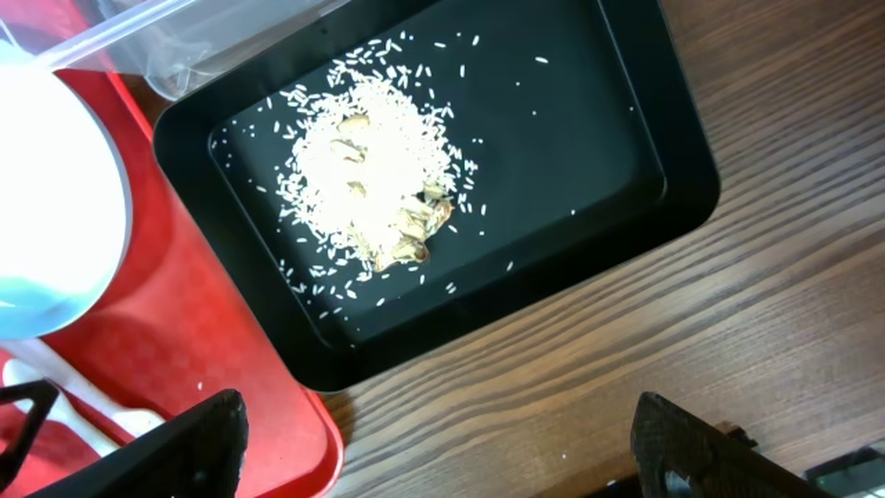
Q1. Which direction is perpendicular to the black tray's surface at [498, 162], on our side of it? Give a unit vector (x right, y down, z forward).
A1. [0.00, 0.24, -0.97]

